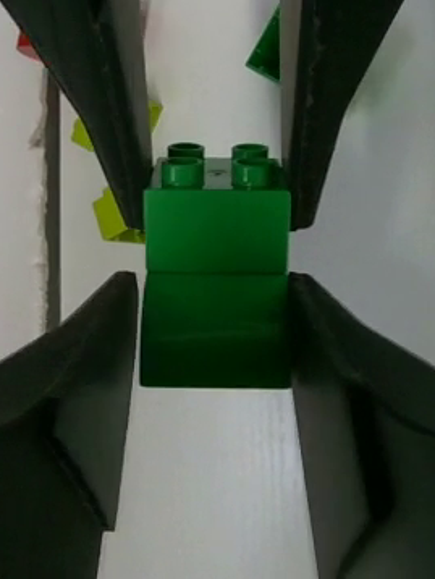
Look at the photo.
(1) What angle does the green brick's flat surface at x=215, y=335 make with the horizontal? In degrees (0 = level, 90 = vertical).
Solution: 28 degrees
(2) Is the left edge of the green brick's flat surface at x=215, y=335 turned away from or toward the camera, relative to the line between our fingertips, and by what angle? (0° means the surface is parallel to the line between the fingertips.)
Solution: 1 degree away
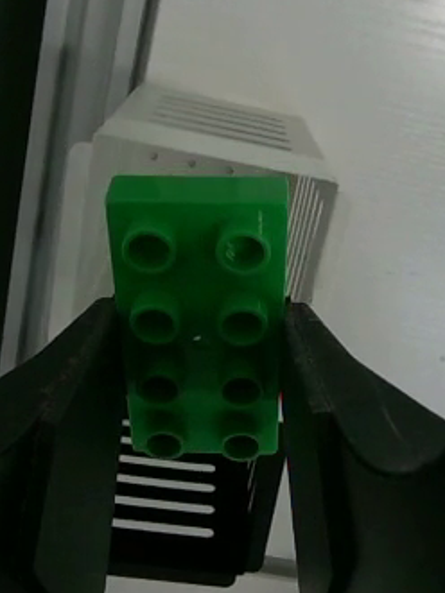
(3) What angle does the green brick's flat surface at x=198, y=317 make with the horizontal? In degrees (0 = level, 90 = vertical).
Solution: 10 degrees
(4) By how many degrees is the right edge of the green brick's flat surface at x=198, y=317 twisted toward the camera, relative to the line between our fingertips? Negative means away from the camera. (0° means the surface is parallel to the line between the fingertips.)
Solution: 1
